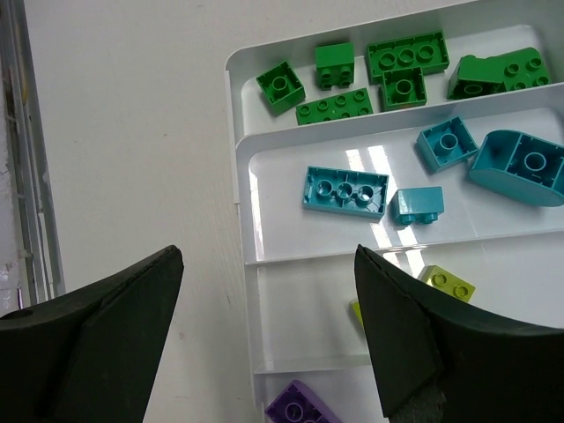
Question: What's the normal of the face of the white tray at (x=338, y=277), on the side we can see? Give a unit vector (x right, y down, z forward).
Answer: [-0.18, -0.18, -0.97]

